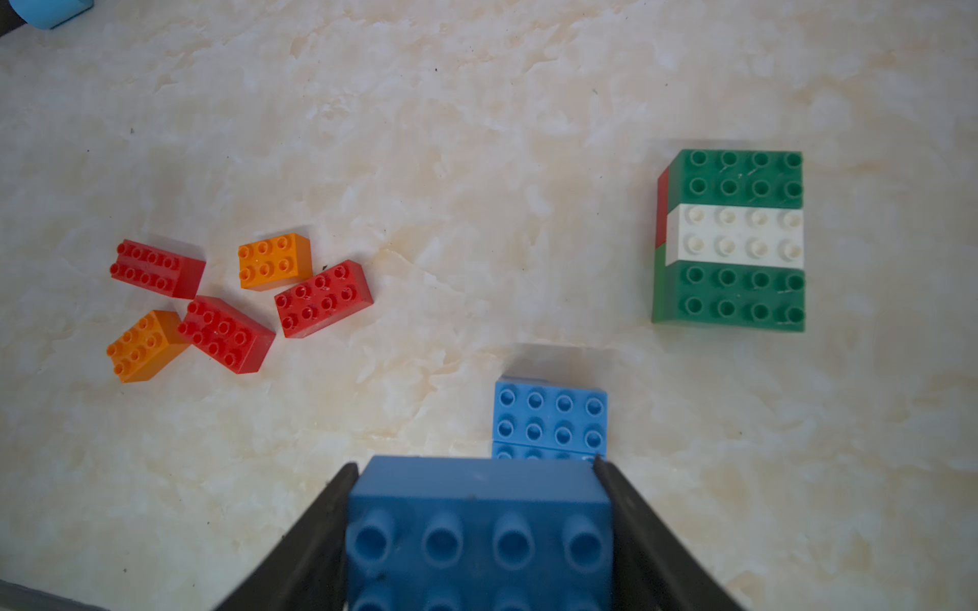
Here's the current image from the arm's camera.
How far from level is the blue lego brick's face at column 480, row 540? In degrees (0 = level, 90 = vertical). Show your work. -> Normal (right, down, forward): [0.03, -0.06, -1.00]
Up: [-0.12, -0.13, -0.98]
Result: 10°
